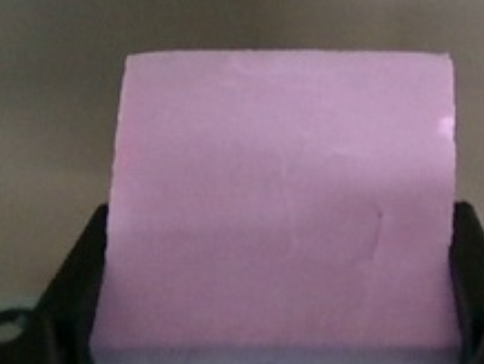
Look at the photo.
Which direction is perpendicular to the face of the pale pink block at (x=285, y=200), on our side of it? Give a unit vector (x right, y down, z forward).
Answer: (-0.12, -0.25, -0.96)
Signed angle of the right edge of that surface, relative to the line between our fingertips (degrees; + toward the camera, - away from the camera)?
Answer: 1
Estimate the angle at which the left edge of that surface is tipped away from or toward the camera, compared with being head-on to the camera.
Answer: Away by 4 degrees
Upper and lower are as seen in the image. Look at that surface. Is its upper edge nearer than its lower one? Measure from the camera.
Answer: No
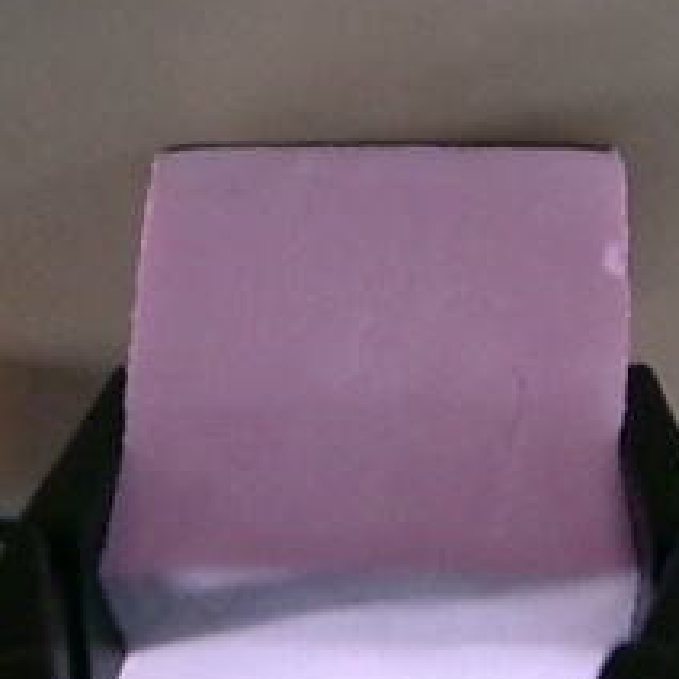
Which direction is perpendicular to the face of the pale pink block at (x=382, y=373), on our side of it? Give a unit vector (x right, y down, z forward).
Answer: (-0.08, -0.35, -0.93)
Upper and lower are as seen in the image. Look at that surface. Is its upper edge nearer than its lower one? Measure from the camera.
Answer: No
